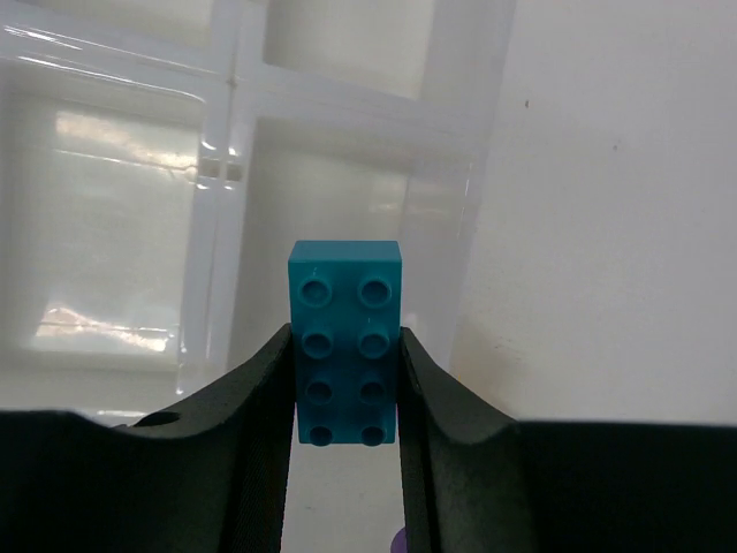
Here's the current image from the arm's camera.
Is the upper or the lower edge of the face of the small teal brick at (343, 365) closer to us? the upper edge
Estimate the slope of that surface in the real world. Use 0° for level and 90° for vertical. 15°
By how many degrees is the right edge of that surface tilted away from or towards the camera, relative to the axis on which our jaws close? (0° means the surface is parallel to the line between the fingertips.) away from the camera by 2°
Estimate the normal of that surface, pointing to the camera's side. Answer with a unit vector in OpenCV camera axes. (0.02, 0.27, -0.96)
